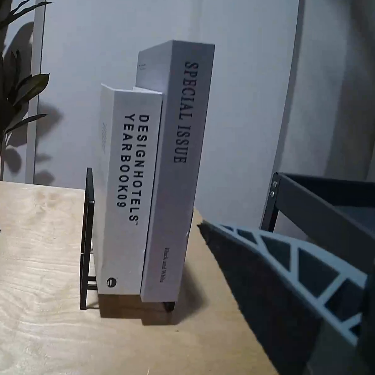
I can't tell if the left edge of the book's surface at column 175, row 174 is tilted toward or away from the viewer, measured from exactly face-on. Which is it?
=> toward the viewer
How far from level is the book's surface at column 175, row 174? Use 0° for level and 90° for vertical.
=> 90°
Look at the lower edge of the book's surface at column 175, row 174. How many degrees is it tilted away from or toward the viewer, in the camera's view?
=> 19° away from the viewer
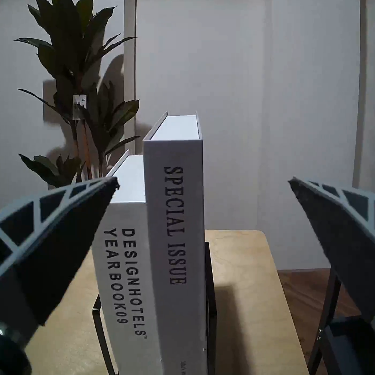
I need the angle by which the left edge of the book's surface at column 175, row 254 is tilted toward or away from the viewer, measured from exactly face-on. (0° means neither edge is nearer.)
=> 4° away from the viewer
